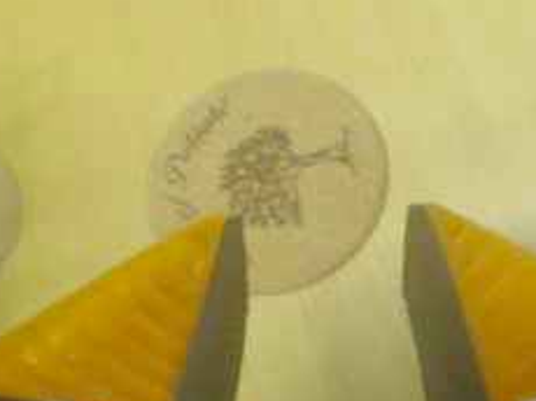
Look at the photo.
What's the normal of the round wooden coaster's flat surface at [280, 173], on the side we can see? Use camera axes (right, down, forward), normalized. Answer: x=-0.44, y=-0.21, z=-0.88
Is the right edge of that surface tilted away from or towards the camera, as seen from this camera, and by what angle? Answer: 26 degrees towards
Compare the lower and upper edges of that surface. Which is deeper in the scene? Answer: upper
